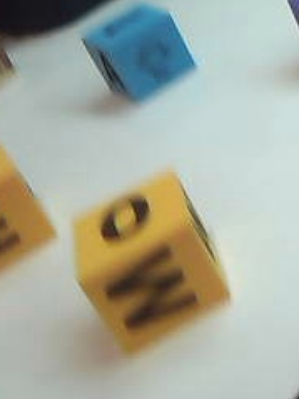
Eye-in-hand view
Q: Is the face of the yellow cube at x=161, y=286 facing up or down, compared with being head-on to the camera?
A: Down.
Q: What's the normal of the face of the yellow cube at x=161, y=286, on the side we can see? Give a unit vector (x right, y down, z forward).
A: [0.17, 0.46, -0.87]
